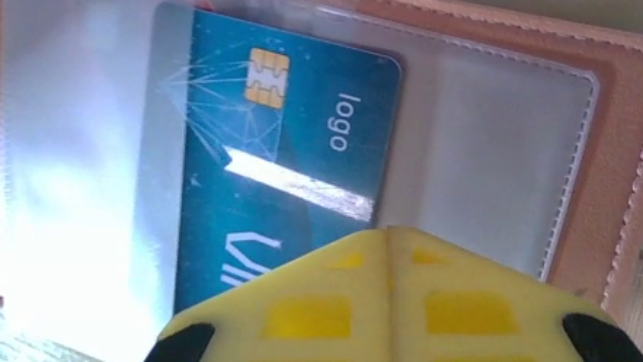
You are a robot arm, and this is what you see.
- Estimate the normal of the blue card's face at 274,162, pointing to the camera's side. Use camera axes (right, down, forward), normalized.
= [-0.39, 0.37, -0.84]
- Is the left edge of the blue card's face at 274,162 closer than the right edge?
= No.
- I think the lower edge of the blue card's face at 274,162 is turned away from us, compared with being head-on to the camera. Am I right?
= Yes.
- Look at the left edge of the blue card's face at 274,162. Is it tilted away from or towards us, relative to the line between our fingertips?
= Away.
